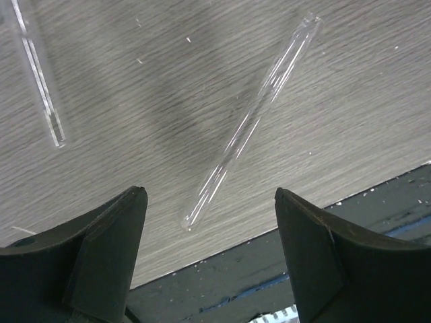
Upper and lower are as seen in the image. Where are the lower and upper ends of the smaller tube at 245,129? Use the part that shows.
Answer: 185,229 and 314,15
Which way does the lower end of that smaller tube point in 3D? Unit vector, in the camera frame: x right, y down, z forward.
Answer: (-0.48, 0.82, 0.32)
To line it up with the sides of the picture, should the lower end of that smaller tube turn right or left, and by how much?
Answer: turn it right by 31 deg
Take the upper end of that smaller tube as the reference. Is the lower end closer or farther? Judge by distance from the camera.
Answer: farther
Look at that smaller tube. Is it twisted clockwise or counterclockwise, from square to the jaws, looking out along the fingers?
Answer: clockwise
